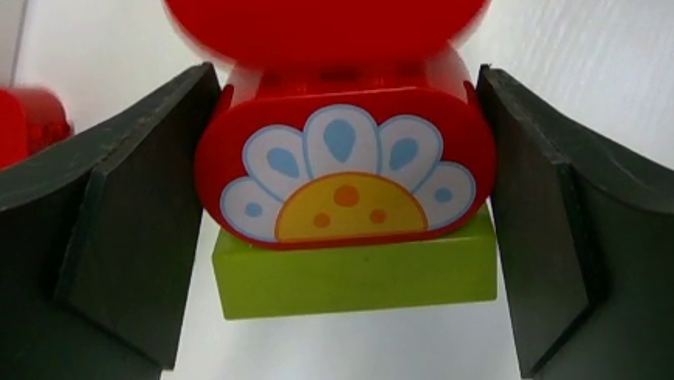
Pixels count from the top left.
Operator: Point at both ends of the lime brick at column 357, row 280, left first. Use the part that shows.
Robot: column 212, row 290 and column 500, row 269
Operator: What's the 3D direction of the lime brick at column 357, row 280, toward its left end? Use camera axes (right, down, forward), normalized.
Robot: (-0.99, 0.06, 0.09)
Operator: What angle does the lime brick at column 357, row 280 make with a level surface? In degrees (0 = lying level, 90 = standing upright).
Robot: 4°
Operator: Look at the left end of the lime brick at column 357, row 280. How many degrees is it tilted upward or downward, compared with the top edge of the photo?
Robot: 4° downward
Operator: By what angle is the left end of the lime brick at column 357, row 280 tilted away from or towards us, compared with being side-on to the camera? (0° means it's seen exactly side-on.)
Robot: 4° away from us
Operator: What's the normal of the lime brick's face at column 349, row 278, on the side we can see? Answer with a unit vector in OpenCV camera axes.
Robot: (-0.04, 0.52, -0.85)
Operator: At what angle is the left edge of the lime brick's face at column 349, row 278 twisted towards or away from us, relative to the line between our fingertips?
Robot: 1° towards us
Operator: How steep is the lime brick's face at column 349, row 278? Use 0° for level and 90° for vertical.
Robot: 23°
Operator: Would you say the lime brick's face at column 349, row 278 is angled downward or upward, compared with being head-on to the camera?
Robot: downward
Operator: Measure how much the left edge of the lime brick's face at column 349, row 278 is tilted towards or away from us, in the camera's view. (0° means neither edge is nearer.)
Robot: 2° away from us
